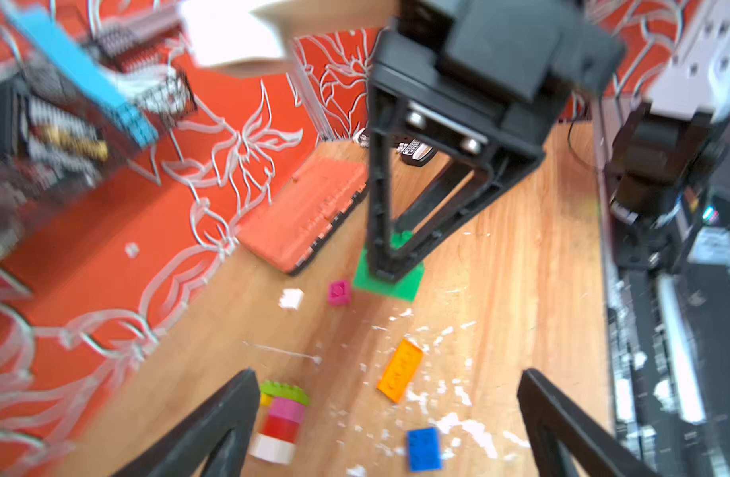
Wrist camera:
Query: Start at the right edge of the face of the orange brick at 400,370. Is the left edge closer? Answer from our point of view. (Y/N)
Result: N
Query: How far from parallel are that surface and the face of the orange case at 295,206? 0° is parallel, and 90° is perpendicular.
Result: 1°.
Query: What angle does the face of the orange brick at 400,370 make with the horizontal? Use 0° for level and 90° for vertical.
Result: 1°.
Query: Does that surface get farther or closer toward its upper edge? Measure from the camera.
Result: Farther.
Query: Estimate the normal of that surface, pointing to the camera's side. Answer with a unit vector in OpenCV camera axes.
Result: (-0.35, -0.63, -0.70)
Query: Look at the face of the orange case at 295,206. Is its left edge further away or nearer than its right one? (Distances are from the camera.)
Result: Further away.
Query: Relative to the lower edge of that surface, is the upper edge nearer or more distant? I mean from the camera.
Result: More distant.
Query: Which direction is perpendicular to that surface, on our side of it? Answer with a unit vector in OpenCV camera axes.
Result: (-0.36, -0.64, -0.68)
